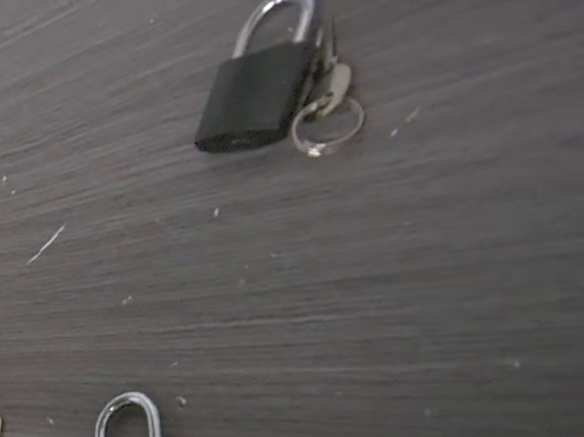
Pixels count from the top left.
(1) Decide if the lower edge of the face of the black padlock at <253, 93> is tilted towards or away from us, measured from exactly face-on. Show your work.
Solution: Normal (right, down, forward): x=-0.30, y=-0.48, z=-0.83
Result: Towards.
